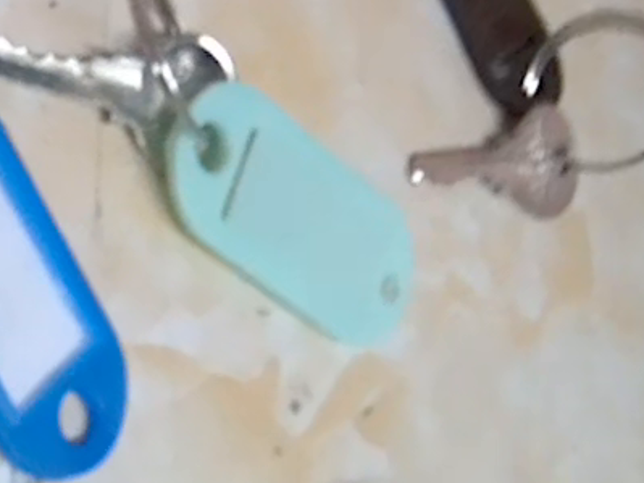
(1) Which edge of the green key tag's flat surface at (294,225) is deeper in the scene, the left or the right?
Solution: Right
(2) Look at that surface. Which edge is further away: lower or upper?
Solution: Upper
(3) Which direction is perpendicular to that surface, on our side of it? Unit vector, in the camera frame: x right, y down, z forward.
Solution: (0.78, -0.17, -0.61)
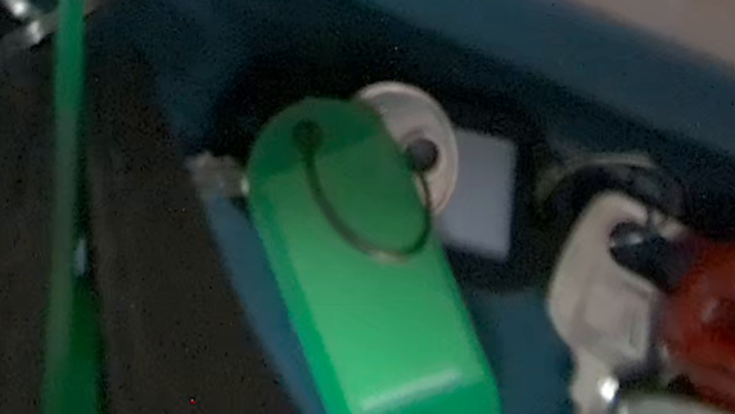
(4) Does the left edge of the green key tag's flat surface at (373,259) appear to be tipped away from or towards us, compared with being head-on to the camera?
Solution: Towards
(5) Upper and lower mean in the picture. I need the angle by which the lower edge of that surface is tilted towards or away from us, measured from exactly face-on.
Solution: Away by 19 degrees
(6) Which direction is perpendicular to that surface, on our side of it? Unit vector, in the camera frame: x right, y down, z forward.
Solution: (0.26, 0.27, -0.93)
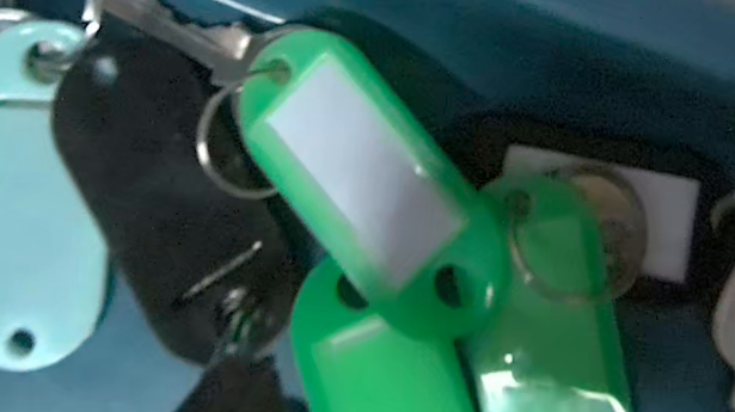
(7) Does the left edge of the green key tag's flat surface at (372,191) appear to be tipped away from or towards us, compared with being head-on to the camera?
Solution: Away
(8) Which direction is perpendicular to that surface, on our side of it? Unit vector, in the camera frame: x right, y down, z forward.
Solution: (-0.21, 0.13, -0.97)
